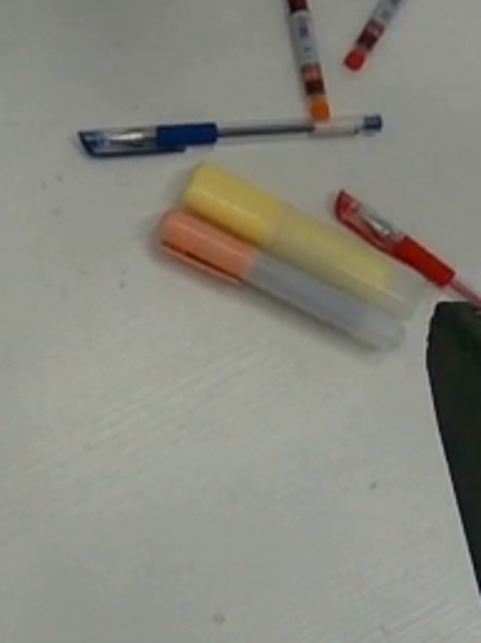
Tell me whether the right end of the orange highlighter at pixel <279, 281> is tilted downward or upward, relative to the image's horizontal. Down
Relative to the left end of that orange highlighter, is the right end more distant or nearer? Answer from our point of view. More distant
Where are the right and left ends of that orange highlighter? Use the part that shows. <402, 340> and <160, 224>
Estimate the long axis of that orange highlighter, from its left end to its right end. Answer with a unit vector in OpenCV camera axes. x=0.90, y=0.42, z=0.13
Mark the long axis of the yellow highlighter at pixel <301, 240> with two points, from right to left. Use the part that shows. <418, 299> and <187, 182>
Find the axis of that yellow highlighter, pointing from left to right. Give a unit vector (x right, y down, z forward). x=0.88, y=0.44, z=0.16
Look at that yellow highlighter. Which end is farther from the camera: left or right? Right
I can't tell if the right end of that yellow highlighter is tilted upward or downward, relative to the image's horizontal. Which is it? Down
